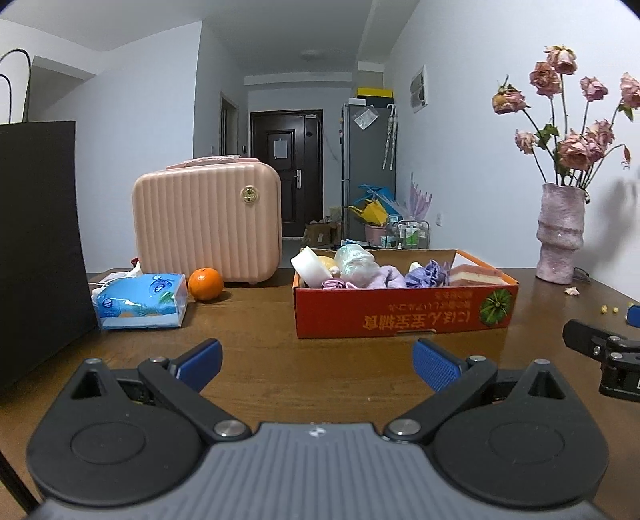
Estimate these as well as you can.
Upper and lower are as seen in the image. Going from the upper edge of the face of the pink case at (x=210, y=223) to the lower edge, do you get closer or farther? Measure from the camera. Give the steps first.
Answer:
Normal (right, down, forward): [0.05, 0.26, -0.97]
Result: farther
